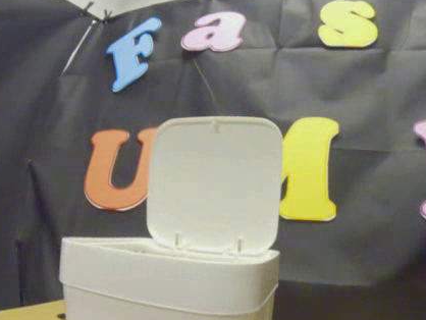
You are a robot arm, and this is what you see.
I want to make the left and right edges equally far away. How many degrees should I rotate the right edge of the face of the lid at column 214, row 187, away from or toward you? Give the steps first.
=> Normal (right, down, forward): (-0.31, -0.14, -0.94)
Result: turn it 18° away from me
